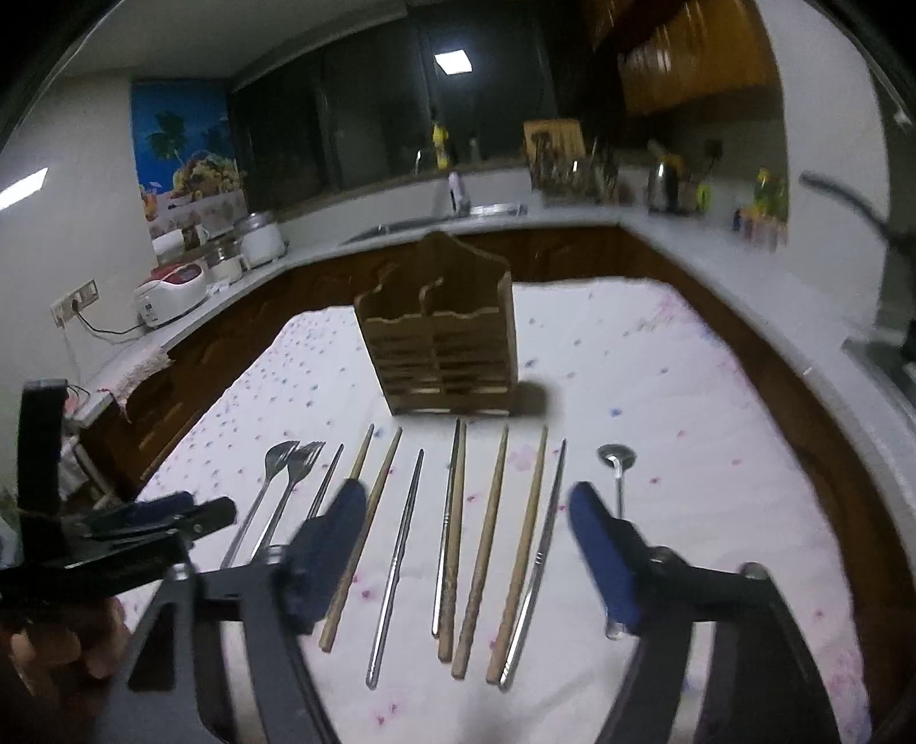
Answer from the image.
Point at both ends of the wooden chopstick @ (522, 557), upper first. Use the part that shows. (545, 425) and (491, 684)
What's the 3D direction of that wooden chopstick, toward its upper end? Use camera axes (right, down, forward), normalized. x=0.28, y=-0.54, z=0.79
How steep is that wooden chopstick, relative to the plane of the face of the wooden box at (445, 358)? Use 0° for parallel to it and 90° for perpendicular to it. 85°
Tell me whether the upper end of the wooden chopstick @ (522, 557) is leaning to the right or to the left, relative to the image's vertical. right
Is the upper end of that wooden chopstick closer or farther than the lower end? farther
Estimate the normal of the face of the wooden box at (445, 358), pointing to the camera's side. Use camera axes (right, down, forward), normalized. x=-0.20, y=0.54, z=-0.82
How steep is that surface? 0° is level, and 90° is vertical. 89°
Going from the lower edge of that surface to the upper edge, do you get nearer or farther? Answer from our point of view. nearer
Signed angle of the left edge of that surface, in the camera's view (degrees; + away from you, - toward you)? 16
